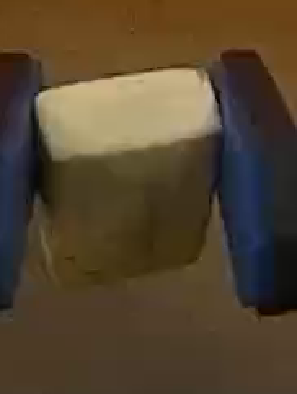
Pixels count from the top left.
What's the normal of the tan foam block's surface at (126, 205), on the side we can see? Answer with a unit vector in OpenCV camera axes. [0.21, 0.62, -0.75]
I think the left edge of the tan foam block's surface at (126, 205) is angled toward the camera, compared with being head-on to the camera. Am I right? Yep.
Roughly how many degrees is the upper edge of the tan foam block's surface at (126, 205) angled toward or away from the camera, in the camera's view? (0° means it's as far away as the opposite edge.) Toward by 40 deg.
